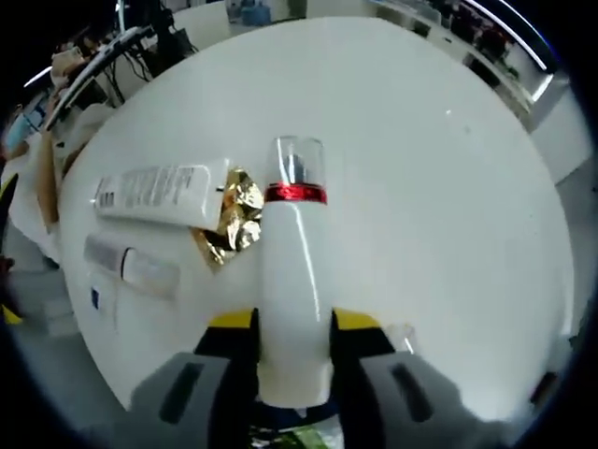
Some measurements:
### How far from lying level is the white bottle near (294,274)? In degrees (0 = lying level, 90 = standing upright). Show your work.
Ends: upper (296,137); lower (293,408)
Axis, lower to upper (right, down, forward): (0.01, -0.95, 0.32)
Up: (0.00, -0.29, -0.96)
Result: 2 degrees

